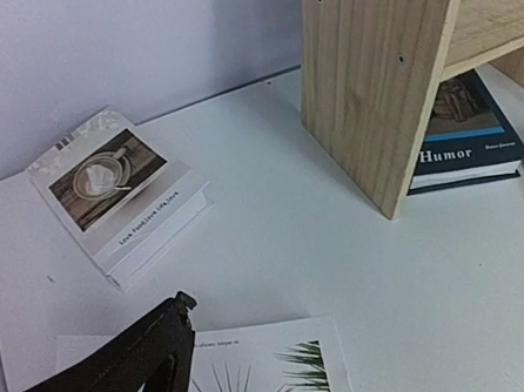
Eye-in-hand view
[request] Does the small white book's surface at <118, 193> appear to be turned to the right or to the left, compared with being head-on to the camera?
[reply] Left
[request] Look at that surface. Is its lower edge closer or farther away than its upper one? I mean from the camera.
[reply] Closer
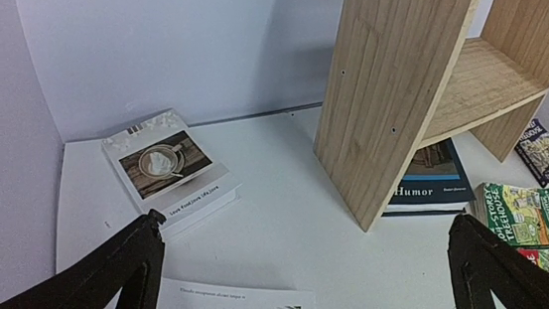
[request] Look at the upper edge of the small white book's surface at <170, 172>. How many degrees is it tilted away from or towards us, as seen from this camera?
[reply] Away by 39°
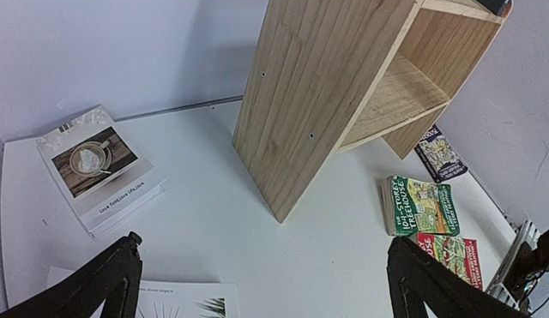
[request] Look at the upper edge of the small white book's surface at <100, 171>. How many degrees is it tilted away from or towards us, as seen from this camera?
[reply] Away by 34°
